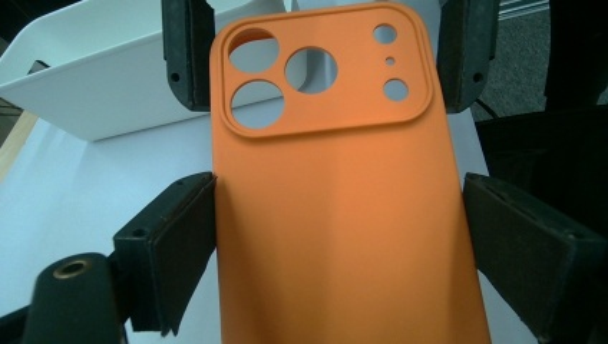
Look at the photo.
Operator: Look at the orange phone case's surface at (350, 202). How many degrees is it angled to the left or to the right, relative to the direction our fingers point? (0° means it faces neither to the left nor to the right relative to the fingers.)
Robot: 2° left.
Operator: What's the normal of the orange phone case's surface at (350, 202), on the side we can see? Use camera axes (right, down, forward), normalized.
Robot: [-0.04, -0.20, -0.98]
